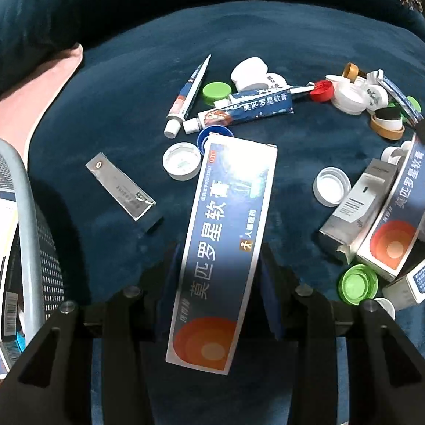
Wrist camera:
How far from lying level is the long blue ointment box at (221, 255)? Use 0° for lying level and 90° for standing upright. 18°
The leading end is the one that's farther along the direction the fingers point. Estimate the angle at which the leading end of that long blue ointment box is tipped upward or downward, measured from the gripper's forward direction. up by 67°
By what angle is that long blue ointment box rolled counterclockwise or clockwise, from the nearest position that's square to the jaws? CW by 11°
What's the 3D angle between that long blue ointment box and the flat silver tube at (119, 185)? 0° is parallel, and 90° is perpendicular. 65°
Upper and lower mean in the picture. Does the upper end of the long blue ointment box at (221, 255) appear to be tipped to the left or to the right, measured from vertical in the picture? right
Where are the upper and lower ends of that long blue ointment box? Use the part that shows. (242, 138) and (198, 370)
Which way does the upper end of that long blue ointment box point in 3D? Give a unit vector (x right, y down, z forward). (0.19, -0.98, 0.03)
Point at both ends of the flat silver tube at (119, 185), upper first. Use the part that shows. (92, 157) and (147, 213)
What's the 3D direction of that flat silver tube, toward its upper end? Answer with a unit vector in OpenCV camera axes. (-0.75, -0.55, 0.36)
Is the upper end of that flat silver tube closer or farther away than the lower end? farther away
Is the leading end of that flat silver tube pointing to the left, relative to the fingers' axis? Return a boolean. true
